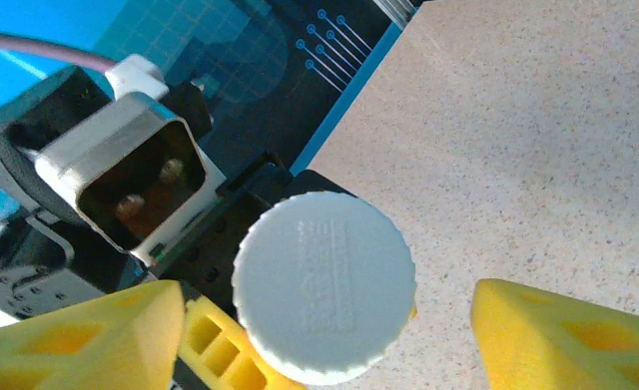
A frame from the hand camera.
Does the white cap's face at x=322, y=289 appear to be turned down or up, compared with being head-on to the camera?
up
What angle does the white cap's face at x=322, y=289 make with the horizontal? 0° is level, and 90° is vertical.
49°
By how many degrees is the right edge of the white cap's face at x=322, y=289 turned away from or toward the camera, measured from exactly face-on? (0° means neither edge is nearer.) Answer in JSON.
{"direction": "none", "degrees": 0}
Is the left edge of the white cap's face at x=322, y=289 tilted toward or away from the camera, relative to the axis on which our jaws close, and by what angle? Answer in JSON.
{"direction": "toward", "degrees": 1}
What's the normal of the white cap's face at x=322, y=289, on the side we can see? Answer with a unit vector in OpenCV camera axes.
[-0.01, -0.37, -0.93]
